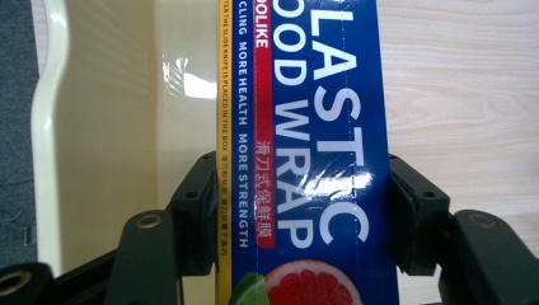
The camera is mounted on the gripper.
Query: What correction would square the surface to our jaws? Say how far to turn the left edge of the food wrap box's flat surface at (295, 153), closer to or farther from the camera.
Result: turn it farther from the camera by 4°
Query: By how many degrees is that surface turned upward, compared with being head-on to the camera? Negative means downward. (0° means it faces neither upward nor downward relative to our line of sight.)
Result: 9
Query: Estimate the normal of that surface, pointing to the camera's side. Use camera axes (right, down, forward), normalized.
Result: [0.07, -0.15, -0.99]
